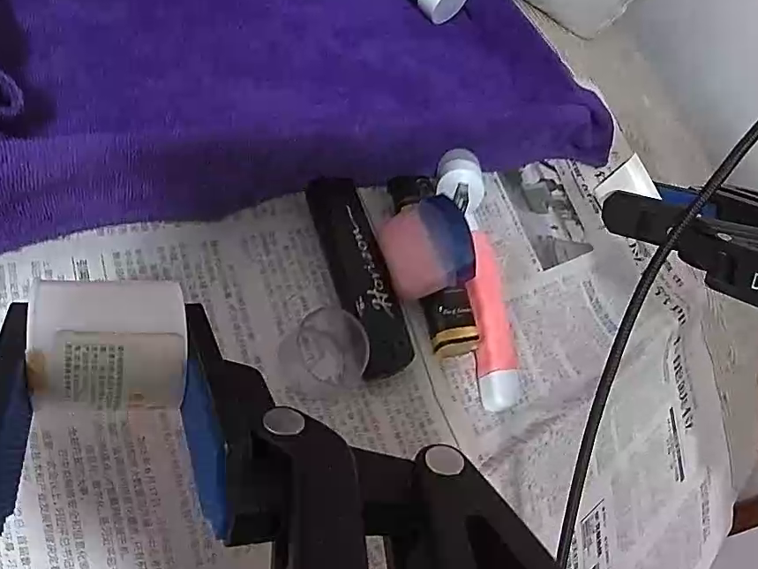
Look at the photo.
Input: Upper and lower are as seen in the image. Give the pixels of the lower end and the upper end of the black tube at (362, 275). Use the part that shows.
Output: (397, 374) and (322, 178)
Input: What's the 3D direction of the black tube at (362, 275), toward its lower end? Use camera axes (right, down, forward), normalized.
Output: [0.37, 0.89, -0.25]
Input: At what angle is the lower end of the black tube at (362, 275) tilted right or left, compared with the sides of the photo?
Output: right by 21°
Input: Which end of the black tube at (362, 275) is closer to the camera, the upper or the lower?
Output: the lower end
